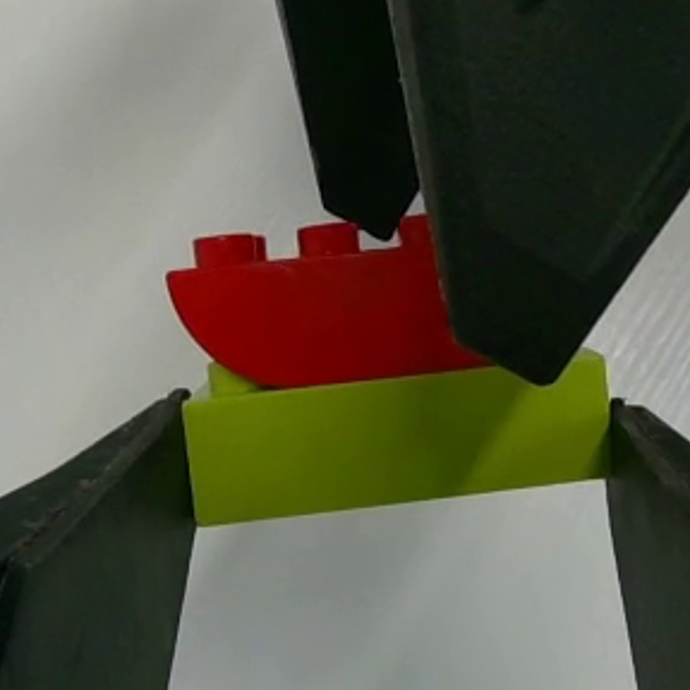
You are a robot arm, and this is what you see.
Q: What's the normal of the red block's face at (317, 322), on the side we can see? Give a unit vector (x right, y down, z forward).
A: x=-0.05, y=0.15, z=-0.99
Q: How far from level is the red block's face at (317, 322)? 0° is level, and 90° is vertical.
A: 12 degrees
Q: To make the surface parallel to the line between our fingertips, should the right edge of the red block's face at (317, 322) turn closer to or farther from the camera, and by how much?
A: turn it 3 degrees closer to the camera
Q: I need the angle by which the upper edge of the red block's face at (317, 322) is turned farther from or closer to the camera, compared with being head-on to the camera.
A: 7 degrees closer
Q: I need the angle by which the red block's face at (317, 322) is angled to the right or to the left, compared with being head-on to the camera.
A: 4 degrees left
